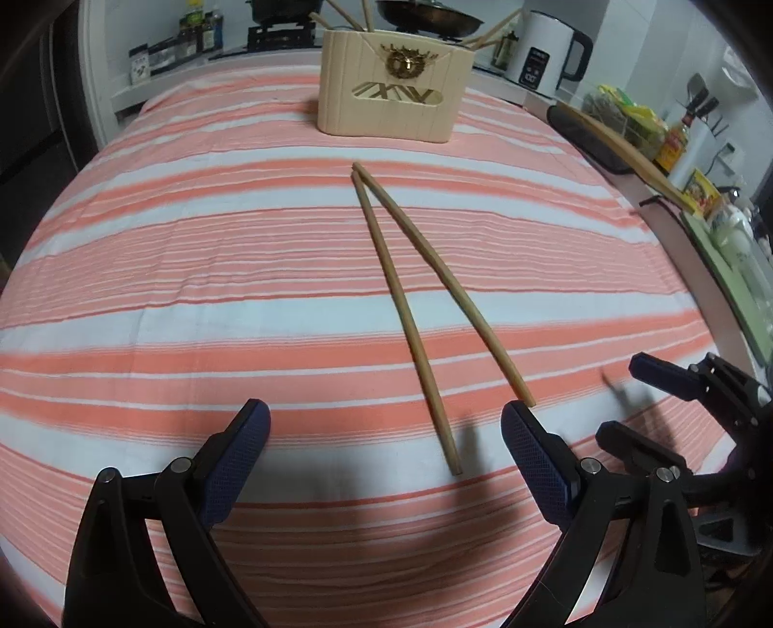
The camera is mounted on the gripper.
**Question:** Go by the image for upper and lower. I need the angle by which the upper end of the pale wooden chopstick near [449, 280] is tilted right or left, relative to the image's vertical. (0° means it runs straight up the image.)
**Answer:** 36 degrees left

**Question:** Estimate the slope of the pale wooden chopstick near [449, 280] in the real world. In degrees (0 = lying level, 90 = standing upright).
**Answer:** 0 degrees

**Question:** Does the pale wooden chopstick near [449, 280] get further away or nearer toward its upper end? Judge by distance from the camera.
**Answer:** further away

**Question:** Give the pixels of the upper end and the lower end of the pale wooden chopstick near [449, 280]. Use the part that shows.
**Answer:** [354, 163] and [532, 406]

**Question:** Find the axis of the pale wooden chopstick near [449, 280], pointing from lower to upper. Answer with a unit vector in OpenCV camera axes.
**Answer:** x=-0.45, y=-0.78, z=0.43

